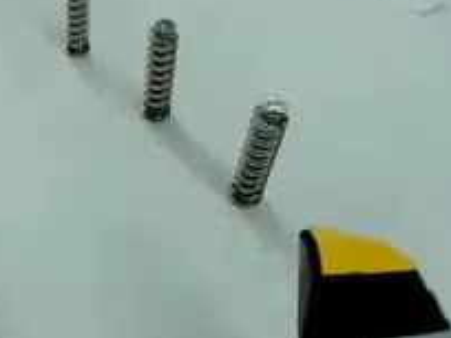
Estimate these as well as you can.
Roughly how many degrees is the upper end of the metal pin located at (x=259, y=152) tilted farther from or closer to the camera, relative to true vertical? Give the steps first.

Ends: upper (x=276, y=99); lower (x=241, y=205)
Axis, lower to upper (right, down, forward): [0.19, -0.68, -0.71]
Up: [0.17, -0.67, -0.72]
Result: farther from the camera by 1°

